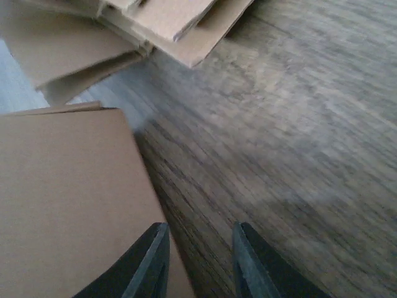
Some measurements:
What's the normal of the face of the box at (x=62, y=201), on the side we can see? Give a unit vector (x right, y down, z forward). (0.46, -0.55, -0.69)
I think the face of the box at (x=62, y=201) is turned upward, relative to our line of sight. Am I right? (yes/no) yes
